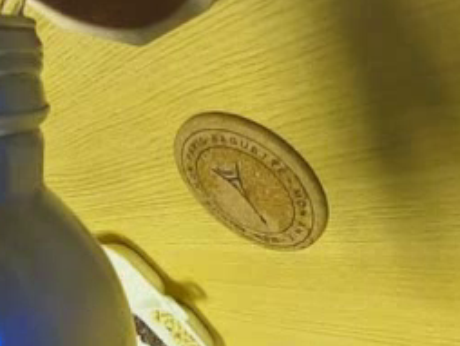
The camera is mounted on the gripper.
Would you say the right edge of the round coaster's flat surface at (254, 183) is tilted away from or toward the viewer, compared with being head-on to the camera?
Toward.

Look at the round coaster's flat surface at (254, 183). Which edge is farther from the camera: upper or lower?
Lower.

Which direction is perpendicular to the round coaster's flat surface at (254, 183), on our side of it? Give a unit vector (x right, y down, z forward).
x=-0.53, y=0.63, z=-0.57

